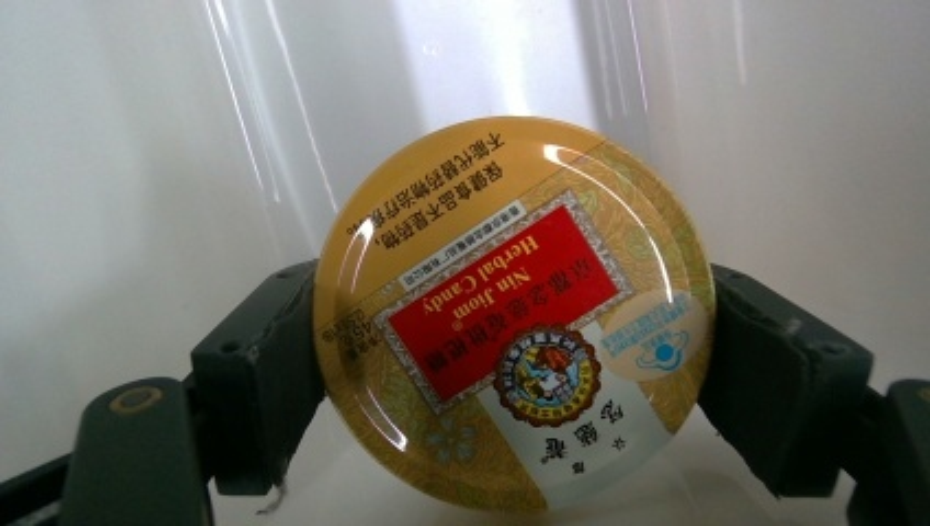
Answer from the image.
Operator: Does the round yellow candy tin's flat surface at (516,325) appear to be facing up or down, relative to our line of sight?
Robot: Down.
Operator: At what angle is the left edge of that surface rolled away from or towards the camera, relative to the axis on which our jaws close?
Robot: Away from the camera by 2°.
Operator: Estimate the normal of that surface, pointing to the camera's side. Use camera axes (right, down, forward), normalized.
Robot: x=-0.02, y=0.13, z=-0.99
